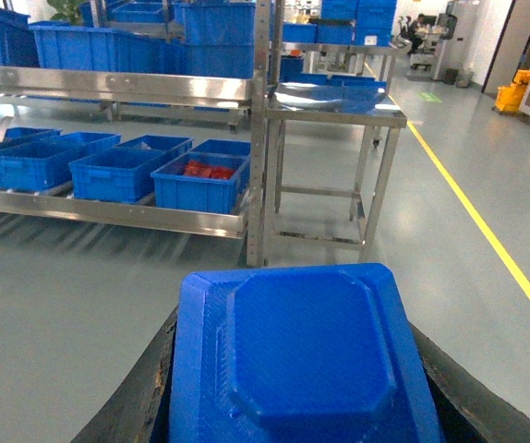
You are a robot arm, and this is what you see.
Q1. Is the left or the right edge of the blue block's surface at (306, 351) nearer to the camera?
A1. left

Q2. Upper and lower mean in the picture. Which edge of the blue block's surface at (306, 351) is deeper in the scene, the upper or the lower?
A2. upper

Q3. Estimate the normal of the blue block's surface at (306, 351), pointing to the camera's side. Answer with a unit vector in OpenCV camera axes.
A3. (0.08, -0.56, -0.83)

